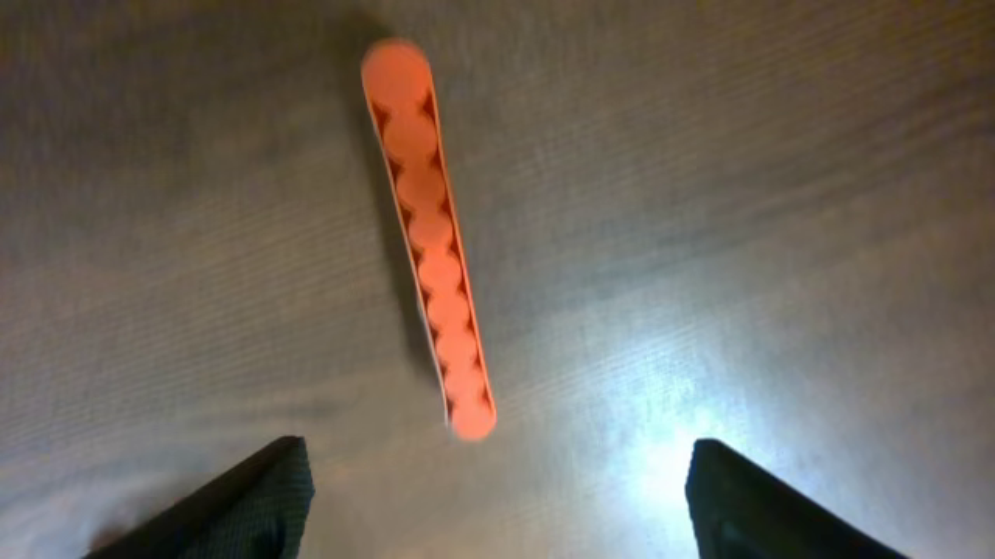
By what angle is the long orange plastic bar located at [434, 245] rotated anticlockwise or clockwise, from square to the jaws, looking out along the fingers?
anticlockwise by 11 deg
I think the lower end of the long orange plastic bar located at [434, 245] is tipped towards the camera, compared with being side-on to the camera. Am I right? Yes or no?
no
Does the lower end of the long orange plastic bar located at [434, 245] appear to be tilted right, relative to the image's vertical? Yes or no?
yes
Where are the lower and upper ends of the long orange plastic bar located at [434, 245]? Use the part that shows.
[478, 439] and [389, 39]
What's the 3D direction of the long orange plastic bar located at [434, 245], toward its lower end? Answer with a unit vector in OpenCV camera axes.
(0.18, 0.94, 0.28)
